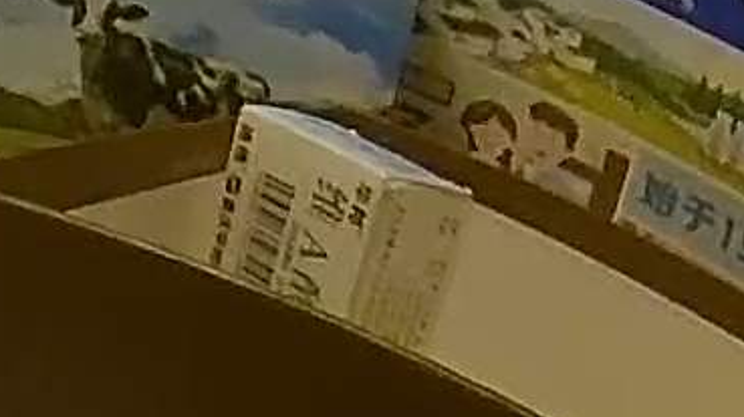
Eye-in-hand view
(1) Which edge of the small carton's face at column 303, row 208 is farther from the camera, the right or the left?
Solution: the left edge
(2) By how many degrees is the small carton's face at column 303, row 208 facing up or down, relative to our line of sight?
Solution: 8 degrees up
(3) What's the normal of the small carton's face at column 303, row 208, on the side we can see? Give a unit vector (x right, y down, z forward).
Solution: [-0.63, -0.12, -0.77]
